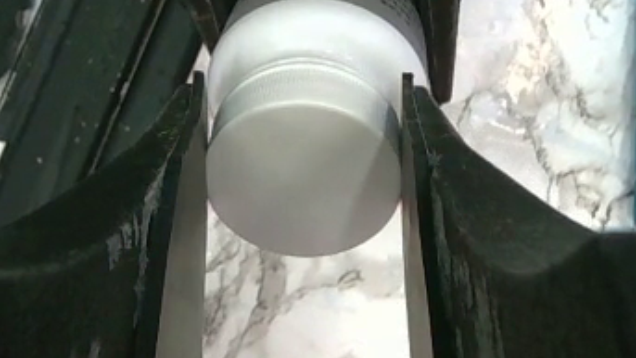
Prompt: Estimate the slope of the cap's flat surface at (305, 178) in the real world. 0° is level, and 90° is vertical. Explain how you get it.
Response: Normal (right, down, forward): x=-0.03, y=0.65, z=-0.76
Up: x=-0.12, y=0.09, z=-0.99
Result: 35°

